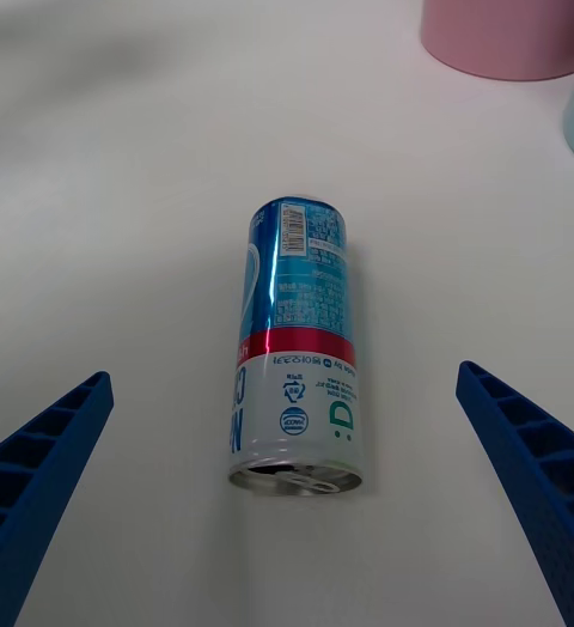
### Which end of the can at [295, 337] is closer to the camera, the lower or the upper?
lower

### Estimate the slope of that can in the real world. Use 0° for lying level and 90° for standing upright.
1°

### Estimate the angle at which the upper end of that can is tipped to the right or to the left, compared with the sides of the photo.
0°

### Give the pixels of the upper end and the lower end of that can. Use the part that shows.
[295, 196] and [296, 493]

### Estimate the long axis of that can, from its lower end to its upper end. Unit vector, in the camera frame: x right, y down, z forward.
x=0.01, y=-0.86, z=0.50

